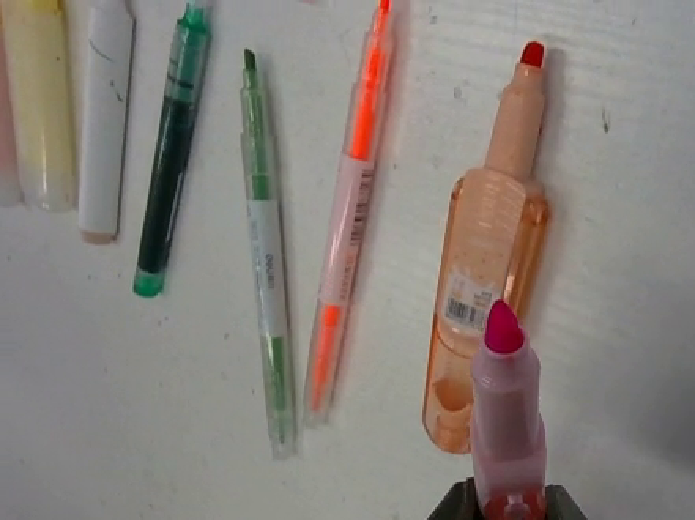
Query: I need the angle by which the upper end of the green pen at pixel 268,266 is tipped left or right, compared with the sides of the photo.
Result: Left by 5 deg.
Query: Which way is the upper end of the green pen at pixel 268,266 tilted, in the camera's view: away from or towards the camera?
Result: Towards.
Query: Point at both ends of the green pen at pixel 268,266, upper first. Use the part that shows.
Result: 251,51 and 284,457
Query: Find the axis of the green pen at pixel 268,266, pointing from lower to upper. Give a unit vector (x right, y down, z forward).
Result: x=-0.01, y=-0.97, z=-0.22
